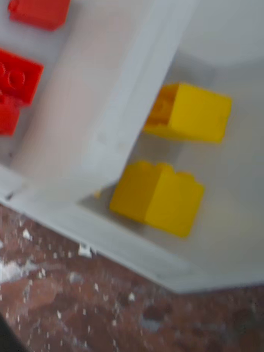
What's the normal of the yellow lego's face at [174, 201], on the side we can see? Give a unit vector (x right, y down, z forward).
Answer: x=0.64, y=0.10, z=-0.76
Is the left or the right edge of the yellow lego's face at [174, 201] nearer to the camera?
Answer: left
